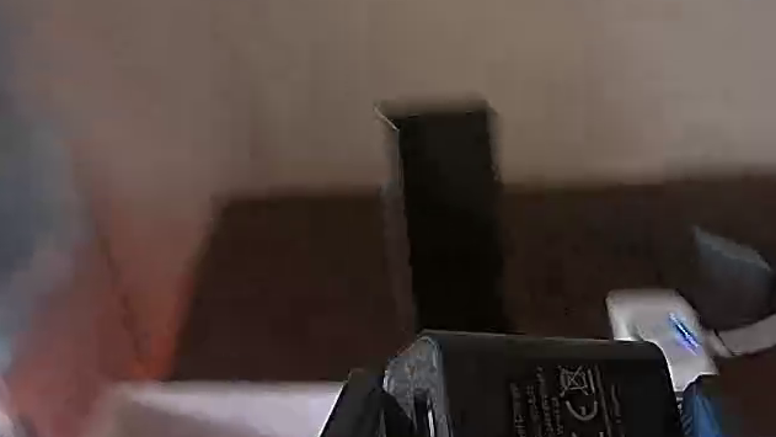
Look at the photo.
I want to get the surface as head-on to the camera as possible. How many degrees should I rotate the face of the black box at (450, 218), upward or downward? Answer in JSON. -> {"turn": "up", "degrees": 3}
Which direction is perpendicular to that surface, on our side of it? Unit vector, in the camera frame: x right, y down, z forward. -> (0.06, 0.06, -1.00)
